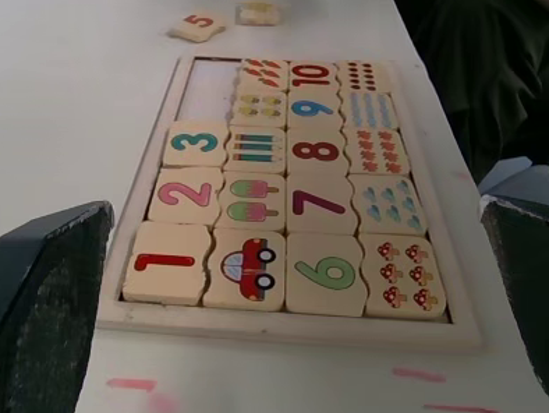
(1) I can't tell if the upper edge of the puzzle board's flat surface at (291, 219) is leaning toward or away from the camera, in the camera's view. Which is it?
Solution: Away.
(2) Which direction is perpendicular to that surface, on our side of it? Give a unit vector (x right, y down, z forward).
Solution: (0.07, -0.74, -0.67)
